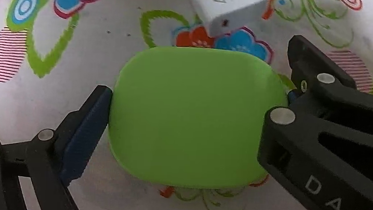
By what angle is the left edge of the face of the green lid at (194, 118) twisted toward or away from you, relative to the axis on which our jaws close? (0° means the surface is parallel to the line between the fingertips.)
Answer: 0 degrees
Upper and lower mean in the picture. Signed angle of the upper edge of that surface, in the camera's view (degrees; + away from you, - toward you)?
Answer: 4
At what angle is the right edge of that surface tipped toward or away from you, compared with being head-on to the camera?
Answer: 0 degrees
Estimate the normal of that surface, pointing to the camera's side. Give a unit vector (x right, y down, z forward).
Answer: [-0.03, -0.12, -0.99]
